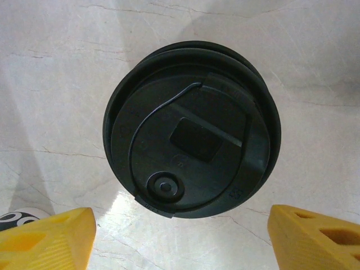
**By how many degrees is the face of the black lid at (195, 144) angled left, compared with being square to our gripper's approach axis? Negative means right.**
8

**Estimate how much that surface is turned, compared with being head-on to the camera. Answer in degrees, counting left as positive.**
4

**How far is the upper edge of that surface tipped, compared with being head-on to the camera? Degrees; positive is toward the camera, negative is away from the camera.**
24

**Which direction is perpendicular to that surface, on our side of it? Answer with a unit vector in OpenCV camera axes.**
[-0.13, 0.36, -0.93]

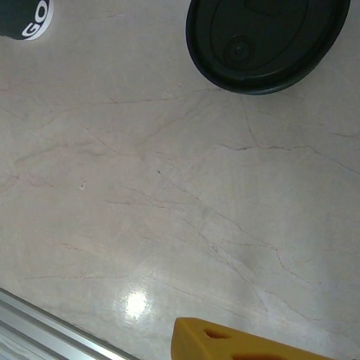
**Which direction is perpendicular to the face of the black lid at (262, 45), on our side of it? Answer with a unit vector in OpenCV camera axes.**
[-0.25, 0.22, -0.94]

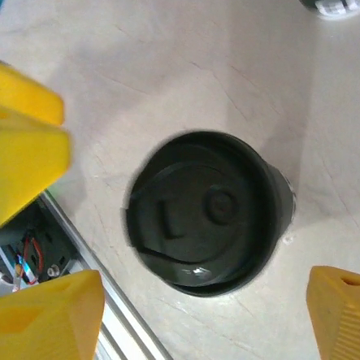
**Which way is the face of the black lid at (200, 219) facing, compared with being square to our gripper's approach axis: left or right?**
left

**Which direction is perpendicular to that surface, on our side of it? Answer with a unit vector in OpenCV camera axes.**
[-0.50, -0.01, -0.86]

